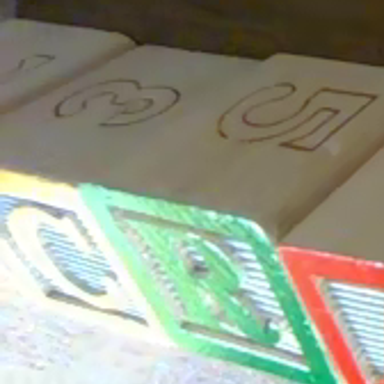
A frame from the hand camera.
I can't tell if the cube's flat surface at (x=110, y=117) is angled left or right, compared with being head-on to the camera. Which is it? Left.
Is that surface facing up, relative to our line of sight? Yep.
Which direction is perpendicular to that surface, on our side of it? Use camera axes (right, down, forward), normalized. [-0.41, -0.78, -0.48]
